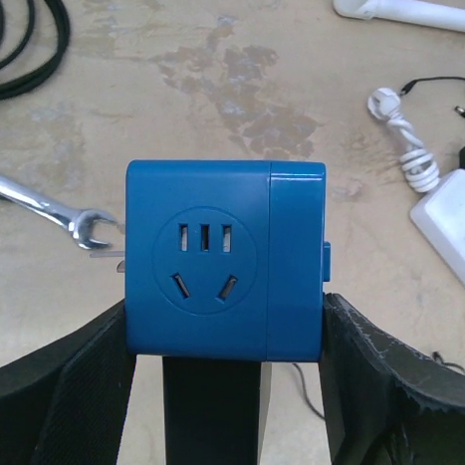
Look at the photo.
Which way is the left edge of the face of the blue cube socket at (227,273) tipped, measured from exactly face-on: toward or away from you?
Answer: Away.
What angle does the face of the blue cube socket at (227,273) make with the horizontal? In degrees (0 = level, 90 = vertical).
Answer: 30 degrees.
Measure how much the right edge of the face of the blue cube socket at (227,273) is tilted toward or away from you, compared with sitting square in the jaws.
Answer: Toward by 6 degrees.
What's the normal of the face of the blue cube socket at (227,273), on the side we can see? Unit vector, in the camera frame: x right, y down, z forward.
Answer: [-0.14, 0.04, -0.99]
